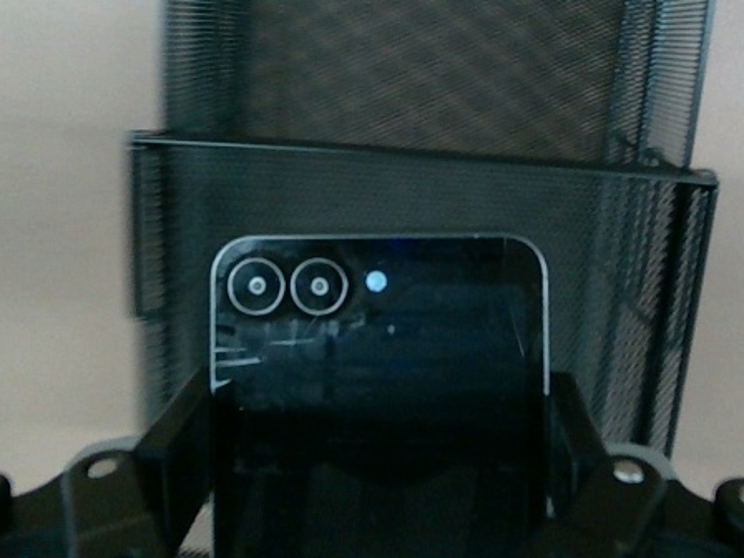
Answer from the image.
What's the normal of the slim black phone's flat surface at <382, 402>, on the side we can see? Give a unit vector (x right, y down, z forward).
(-0.07, 0.14, -0.99)
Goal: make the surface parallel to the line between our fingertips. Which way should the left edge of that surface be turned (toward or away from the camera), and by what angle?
turn it 1° away from the camera
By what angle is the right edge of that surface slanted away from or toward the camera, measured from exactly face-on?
3° toward
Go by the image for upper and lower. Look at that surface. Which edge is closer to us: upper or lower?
upper
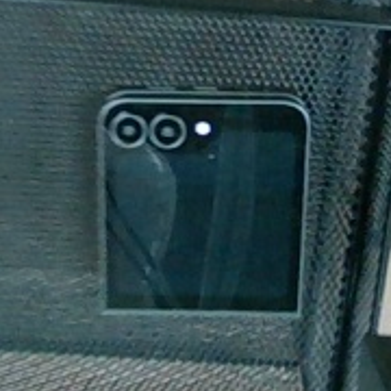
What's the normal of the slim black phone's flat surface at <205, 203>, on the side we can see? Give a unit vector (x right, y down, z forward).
(-0.03, 0.40, -0.92)
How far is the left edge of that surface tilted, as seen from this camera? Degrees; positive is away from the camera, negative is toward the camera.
1
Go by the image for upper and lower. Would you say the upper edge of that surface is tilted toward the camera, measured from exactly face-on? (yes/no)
yes
